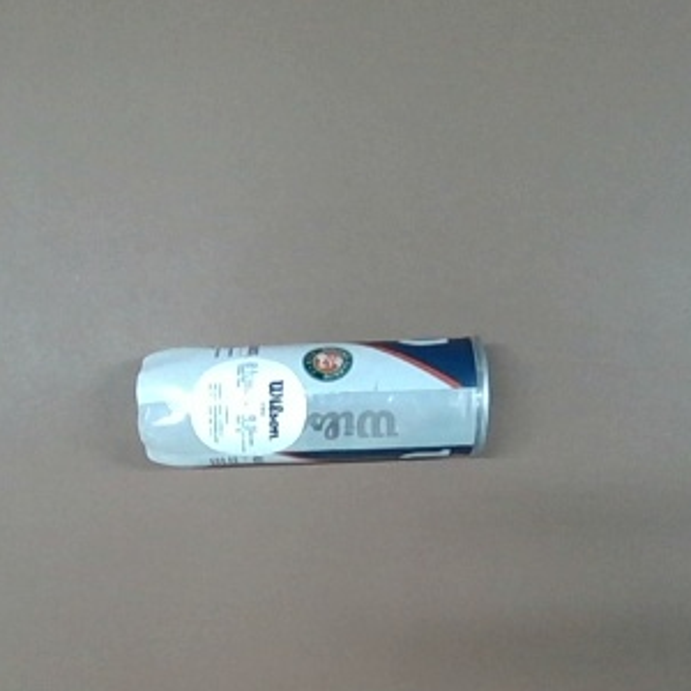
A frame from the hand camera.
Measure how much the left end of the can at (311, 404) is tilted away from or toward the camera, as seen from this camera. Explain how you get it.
Ends: left (138, 411); right (487, 397)
Axis, right to left (right, down, forward): [-1.00, 0.03, -0.03]
Result: 0 degrees
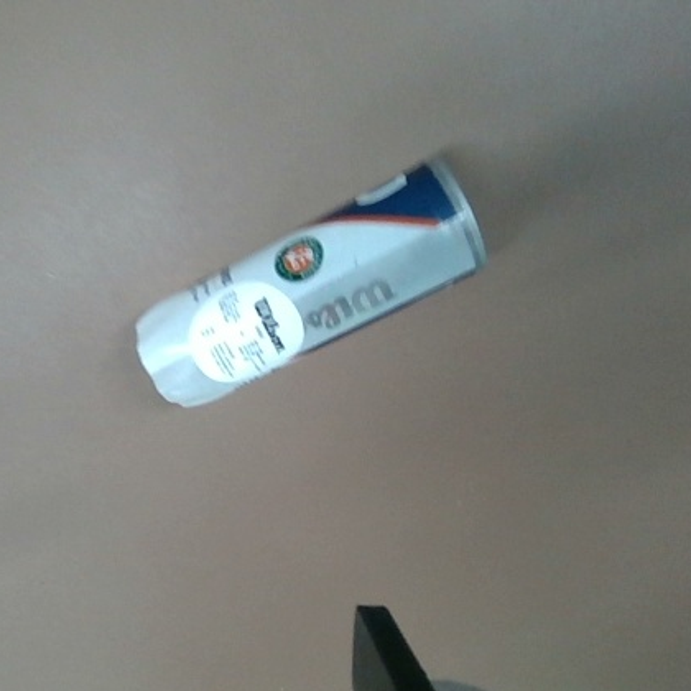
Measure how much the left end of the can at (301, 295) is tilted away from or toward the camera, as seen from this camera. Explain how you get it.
Ends: left (149, 378); right (470, 204)
Axis, right to left (right, down, forward): [-0.89, 0.46, 0.05]
Result: away by 5 degrees
